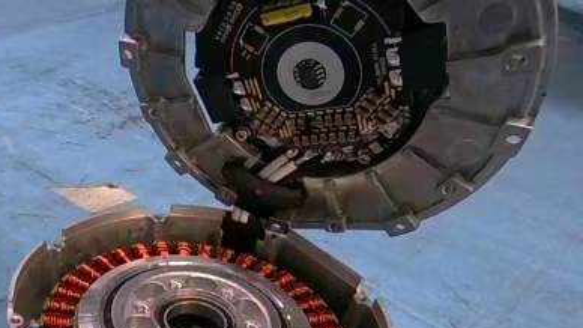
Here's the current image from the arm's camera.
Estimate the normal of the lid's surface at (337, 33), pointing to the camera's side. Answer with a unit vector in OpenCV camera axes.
(-0.35, 0.51, -0.79)
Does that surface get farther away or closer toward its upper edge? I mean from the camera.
closer
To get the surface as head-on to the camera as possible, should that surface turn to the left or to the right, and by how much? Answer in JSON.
{"turn": "right", "degrees": 19}
